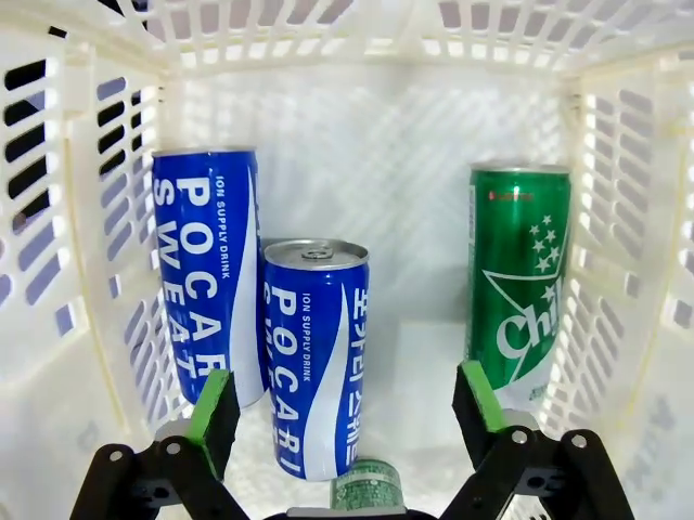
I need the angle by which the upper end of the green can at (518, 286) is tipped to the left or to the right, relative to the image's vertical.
4° right.
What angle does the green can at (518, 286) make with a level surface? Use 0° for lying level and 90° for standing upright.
0°.
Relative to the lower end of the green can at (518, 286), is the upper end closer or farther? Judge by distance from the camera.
Closer.
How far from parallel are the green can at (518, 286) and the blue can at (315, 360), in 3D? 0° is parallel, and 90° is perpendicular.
7°.
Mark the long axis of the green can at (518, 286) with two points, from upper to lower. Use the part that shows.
(521, 163) and (505, 408)
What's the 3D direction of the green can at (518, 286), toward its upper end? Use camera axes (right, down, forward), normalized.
[-0.08, -0.95, -0.29]
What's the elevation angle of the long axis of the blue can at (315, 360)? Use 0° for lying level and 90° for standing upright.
0°.
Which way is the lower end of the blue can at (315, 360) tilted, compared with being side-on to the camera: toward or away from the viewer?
Away.
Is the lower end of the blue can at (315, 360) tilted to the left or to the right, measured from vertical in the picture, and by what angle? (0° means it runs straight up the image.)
0°.
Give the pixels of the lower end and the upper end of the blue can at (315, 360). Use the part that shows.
(317, 480) and (315, 239)
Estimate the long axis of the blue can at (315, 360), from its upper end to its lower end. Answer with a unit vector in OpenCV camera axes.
[-0.03, 0.96, 0.27]
